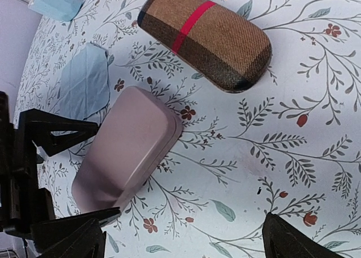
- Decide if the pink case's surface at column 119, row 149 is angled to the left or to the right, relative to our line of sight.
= Left
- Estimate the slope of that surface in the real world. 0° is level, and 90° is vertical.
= 2°
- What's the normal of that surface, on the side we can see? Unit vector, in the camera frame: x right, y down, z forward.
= (-0.44, -0.12, -0.89)
